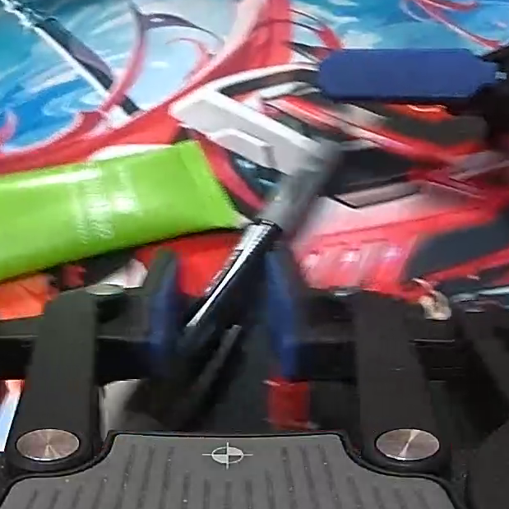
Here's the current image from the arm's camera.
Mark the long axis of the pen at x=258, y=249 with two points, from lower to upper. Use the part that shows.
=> x=179, y=356 and x=335, y=141
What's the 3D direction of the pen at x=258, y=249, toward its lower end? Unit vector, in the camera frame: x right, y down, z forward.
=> x=-0.46, y=0.64, z=-0.61
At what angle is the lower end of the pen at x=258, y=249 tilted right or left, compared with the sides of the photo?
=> 36 degrees left
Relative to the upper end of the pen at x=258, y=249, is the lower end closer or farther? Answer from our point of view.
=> Closer
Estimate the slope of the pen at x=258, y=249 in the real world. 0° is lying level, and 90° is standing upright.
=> 6 degrees
